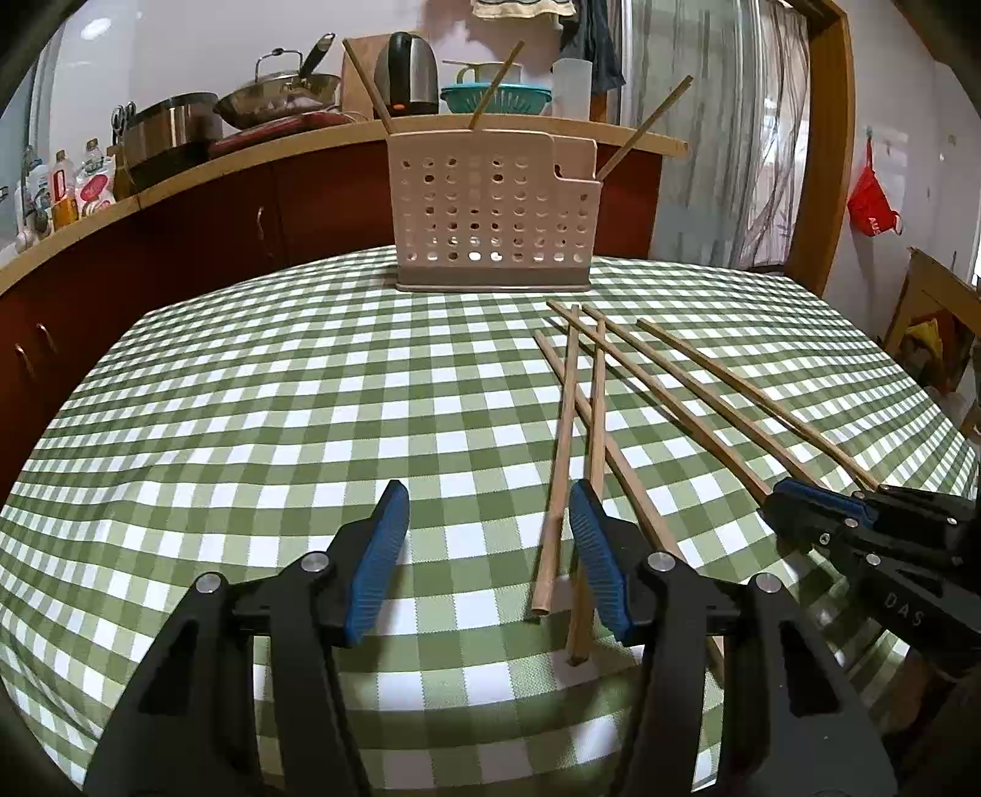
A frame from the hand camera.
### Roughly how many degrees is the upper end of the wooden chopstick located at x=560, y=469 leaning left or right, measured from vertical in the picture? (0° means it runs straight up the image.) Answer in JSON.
{"direction": "right", "degrees": 7}

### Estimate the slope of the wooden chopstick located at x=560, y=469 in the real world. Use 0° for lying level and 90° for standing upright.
0 deg.

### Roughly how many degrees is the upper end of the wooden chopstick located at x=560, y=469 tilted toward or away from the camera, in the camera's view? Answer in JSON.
{"direction": "away", "degrees": 50}

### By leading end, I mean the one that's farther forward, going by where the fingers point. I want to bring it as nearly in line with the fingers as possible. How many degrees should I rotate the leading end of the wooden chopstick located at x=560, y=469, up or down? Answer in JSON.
{"turn": "down", "degrees": 23}

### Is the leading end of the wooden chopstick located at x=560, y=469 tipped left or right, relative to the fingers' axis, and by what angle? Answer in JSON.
{"direction": "right", "degrees": 14}

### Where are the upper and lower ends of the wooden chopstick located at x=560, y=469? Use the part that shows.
x=574, y=321 and x=539, y=616

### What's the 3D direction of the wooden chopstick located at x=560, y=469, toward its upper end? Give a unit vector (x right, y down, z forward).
[0.22, -0.61, 0.76]

